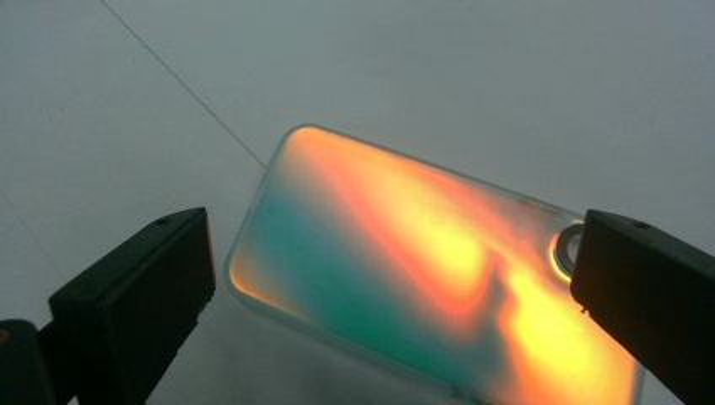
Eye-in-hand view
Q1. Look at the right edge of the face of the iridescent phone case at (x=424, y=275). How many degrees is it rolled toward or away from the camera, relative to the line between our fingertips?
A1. 6 degrees toward the camera

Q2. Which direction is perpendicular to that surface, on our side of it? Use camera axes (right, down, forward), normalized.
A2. [-0.09, -0.23, -0.97]

